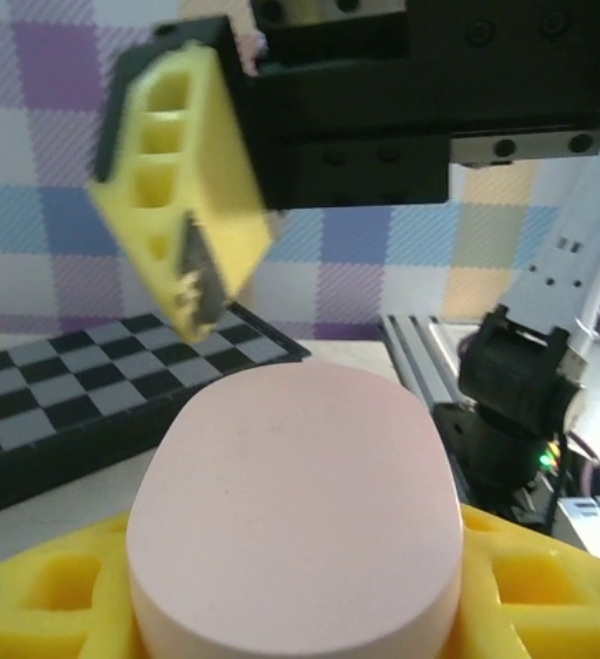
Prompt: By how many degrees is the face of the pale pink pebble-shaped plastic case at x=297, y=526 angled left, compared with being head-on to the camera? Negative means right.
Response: 0

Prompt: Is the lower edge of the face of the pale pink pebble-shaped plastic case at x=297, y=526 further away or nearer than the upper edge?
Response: Nearer

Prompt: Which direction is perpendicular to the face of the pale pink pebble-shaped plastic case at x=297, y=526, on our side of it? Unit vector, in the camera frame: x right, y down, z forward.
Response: x=0.00, y=-0.91, z=-0.41

